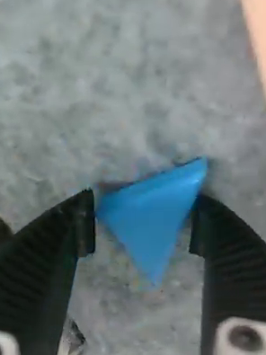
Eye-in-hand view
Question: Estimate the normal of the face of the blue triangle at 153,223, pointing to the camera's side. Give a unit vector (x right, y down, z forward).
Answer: [-0.11, 0.61, -0.78]

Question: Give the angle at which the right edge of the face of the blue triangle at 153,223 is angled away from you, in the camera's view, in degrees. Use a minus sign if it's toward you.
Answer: -6

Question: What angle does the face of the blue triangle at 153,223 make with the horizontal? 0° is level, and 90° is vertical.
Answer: 1 deg

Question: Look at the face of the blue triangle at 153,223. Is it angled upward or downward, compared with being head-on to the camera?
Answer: down

